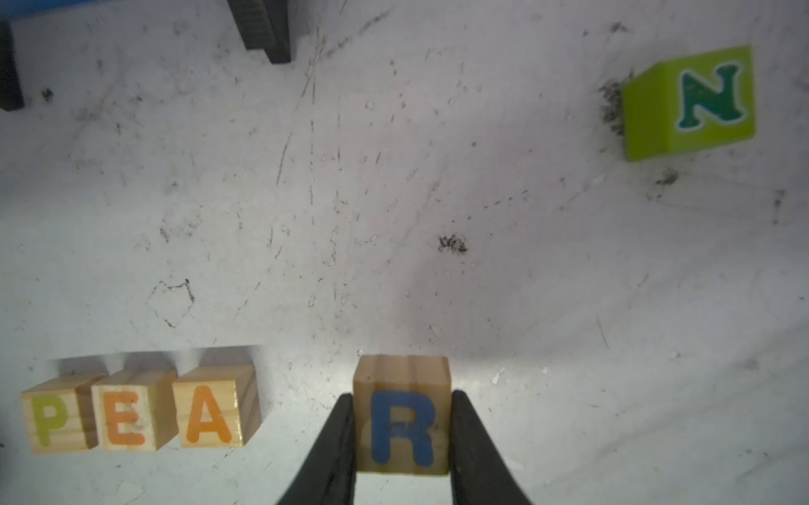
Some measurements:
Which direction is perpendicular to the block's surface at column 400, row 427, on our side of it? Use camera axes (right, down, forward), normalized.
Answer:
[-0.02, 0.04, -1.00]
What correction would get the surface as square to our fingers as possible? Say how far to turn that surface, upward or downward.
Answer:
turn it down by 25°
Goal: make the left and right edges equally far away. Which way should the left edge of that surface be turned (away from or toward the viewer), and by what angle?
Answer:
turn it toward the viewer by 2°
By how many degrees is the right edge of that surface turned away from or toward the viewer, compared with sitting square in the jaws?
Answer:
toward by 2°
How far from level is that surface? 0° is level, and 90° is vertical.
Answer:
4°
